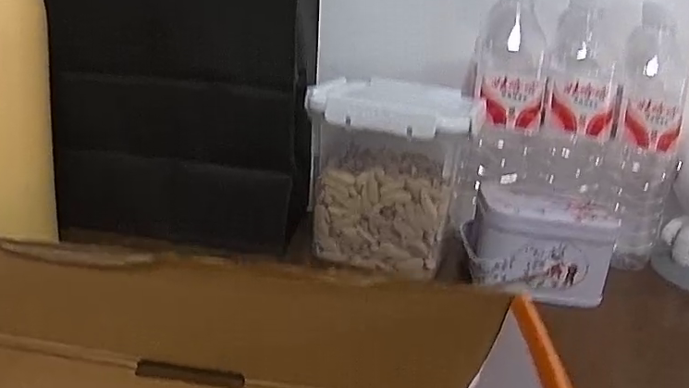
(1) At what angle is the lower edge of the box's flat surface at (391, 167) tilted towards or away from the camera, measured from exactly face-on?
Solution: 13° away
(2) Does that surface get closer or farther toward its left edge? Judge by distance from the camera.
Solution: farther
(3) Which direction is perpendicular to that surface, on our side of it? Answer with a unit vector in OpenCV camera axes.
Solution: [-0.26, 0.26, -0.93]
